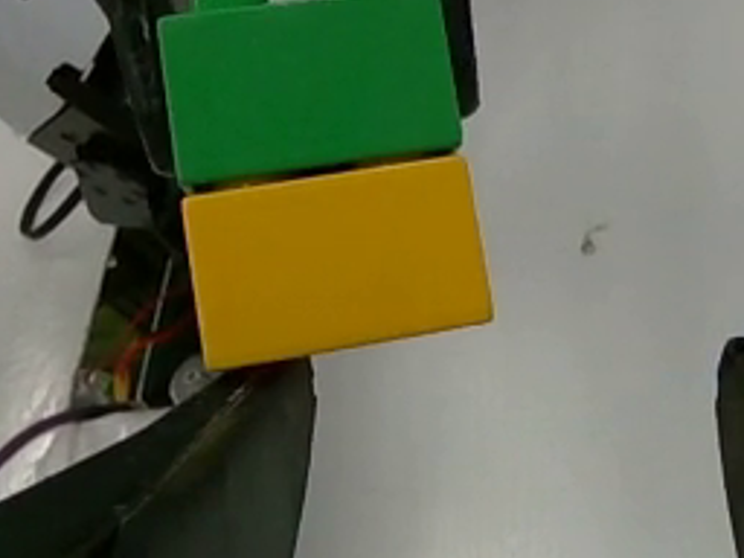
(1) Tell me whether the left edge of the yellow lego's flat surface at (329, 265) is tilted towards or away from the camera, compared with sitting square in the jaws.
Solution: towards
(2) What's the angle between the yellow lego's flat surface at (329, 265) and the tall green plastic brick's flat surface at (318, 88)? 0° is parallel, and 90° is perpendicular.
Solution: 2°
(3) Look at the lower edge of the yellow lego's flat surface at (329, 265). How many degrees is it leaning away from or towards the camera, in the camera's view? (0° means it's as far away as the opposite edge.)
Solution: towards by 3°
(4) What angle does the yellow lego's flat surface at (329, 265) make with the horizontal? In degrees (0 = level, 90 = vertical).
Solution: 39°
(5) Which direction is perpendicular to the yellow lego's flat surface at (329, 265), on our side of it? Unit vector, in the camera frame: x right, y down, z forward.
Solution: x=0.01, y=-0.03, z=-1.00
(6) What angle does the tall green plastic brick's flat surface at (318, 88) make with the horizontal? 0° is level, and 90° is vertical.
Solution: 38°
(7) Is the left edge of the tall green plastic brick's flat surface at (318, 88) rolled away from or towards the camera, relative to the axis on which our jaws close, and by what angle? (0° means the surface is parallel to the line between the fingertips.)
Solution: towards by 9°
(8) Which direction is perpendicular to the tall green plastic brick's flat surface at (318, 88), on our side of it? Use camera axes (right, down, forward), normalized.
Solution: x=0.02, y=-0.06, z=-1.00
